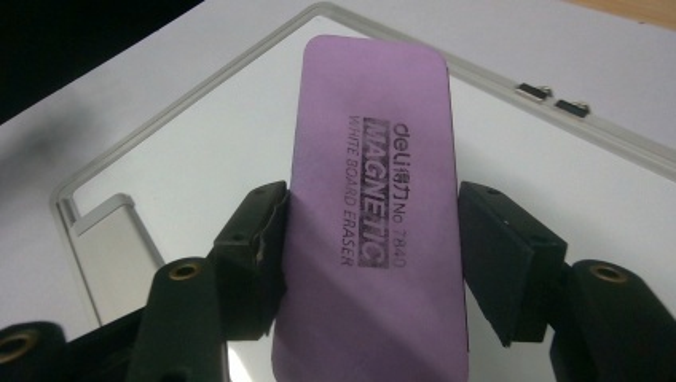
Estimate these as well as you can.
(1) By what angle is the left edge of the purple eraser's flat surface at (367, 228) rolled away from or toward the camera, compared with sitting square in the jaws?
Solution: 0 degrees
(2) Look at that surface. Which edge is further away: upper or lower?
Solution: the upper edge
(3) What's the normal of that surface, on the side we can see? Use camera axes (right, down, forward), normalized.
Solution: (0.01, -0.31, -0.95)
